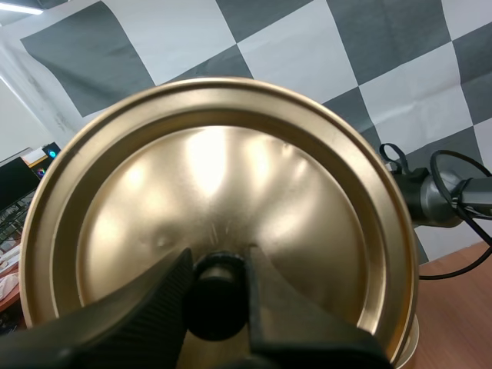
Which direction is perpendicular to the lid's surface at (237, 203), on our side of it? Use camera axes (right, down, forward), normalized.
[0.01, -0.04, -1.00]
